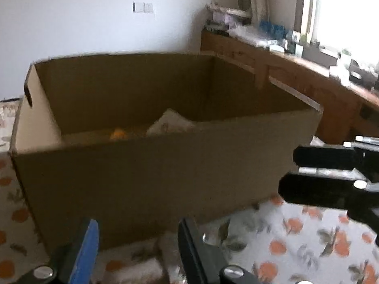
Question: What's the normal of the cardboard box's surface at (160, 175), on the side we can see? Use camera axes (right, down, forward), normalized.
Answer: x=0.47, y=0.55, z=-0.69

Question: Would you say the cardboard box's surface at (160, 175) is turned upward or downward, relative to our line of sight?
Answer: down

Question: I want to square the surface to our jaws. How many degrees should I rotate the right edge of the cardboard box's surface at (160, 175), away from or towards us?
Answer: turn it 19 degrees towards us

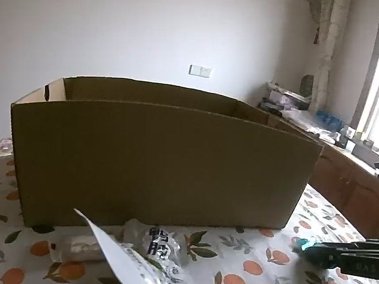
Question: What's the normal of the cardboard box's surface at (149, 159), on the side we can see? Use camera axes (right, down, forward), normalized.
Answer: x=0.27, y=0.37, z=-0.89

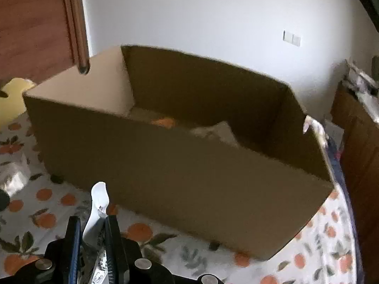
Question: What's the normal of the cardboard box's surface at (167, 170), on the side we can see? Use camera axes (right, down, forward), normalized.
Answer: x=-0.23, y=0.56, z=-0.79

